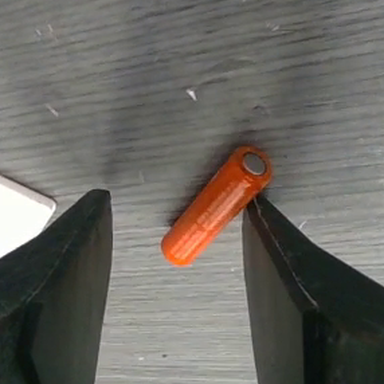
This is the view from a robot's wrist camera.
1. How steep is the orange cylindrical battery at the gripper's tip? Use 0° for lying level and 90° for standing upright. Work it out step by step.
Ends: upper (263, 153); lower (167, 259)
Axis, lower to upper (right, down, forward): [0.52, -0.61, -0.60]
Up: [-0.17, 0.76, -0.63]
Result: 10 deg
